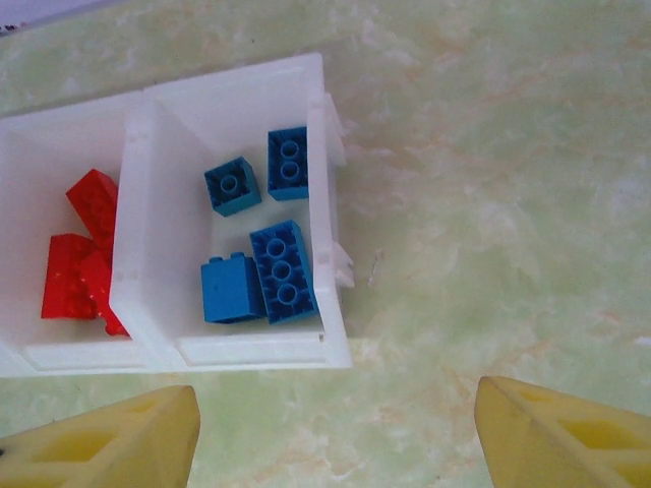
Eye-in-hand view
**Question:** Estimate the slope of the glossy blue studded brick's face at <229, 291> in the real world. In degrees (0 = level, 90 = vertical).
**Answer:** 1°.

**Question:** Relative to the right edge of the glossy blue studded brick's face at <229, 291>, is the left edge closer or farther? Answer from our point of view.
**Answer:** Farther.

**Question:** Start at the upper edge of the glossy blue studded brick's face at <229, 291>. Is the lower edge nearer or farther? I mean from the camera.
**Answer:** Nearer.

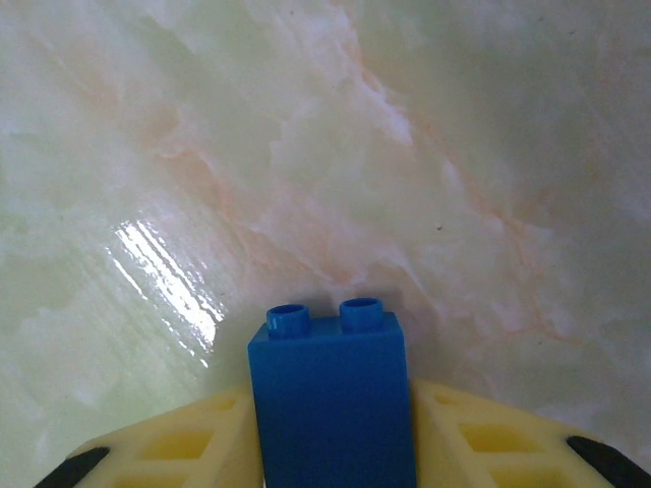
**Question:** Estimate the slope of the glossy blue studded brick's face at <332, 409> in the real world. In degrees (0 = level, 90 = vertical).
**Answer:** 2°.

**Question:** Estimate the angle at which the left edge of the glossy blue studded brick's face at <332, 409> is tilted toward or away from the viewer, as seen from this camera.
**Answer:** 2° away.

